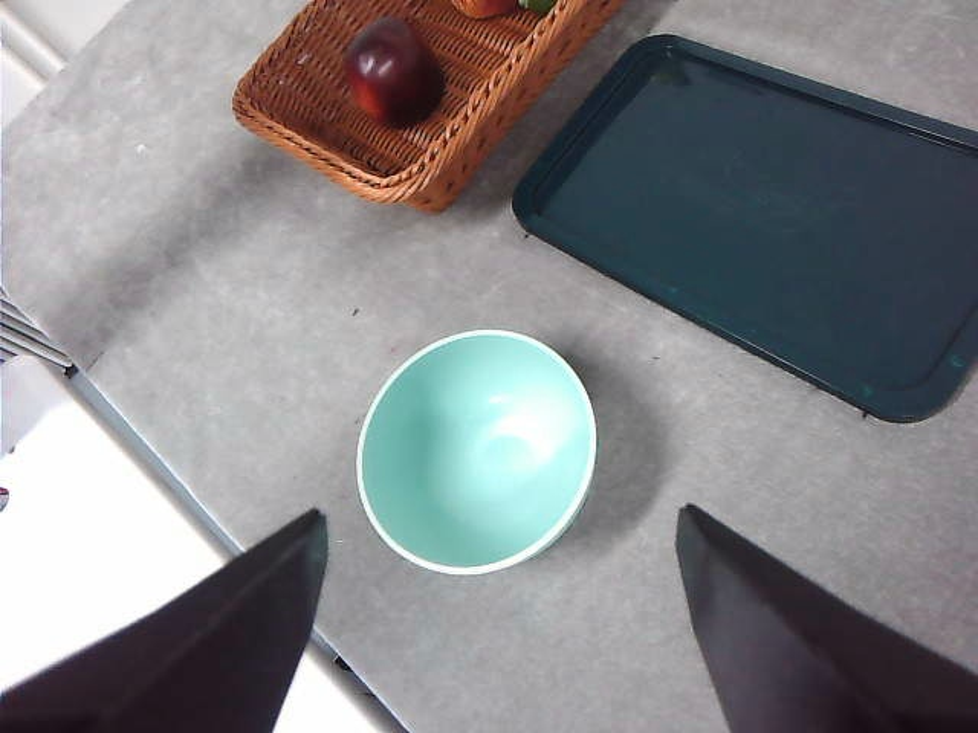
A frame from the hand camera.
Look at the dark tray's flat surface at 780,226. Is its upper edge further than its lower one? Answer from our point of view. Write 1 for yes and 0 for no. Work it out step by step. Normal (right, down, forward): (-0.32, -0.40, -0.86)
Result: 1
